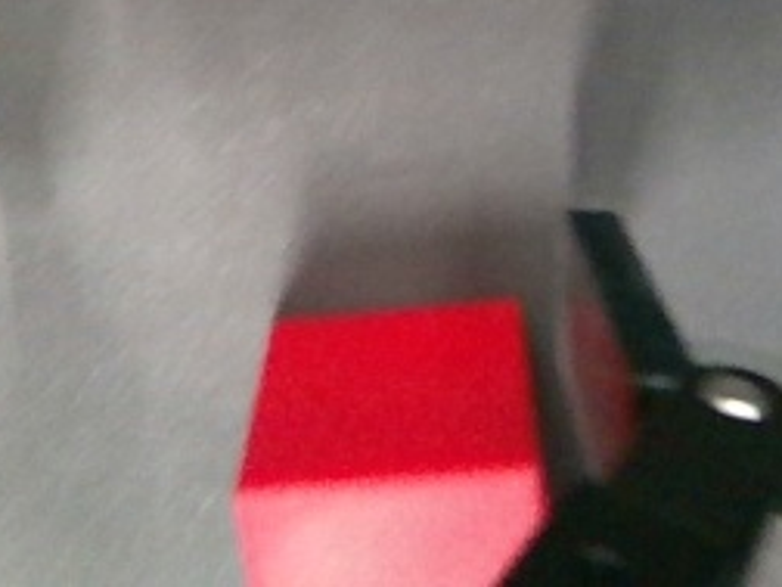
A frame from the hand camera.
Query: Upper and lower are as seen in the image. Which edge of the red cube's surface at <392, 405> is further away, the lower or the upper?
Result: Upper
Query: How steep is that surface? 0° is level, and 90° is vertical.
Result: 85 deg
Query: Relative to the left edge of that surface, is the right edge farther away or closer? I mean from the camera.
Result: Closer
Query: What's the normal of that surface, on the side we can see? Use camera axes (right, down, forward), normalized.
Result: x=-0.11, y=-0.82, z=-0.56
